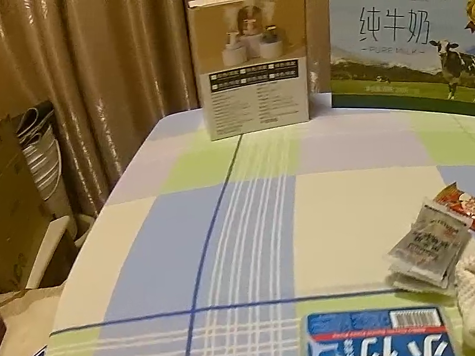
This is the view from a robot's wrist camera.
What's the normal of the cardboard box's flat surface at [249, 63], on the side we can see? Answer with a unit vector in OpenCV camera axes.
(0.14, 0.42, -0.90)
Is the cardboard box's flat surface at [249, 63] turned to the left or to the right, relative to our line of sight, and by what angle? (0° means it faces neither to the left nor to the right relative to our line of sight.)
8 deg right
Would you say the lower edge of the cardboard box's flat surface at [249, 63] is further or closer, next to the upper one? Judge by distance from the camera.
further
